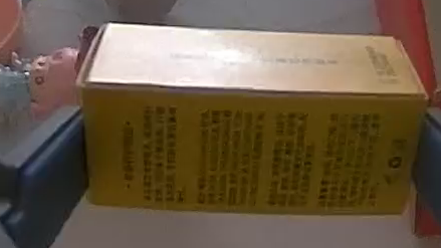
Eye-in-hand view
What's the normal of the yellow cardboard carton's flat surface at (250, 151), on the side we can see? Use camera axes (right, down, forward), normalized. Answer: (-0.01, 0.48, -0.88)
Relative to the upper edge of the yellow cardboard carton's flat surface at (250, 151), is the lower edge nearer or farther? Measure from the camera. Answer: Farther
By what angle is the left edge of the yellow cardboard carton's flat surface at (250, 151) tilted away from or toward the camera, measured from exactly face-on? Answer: 2 degrees toward
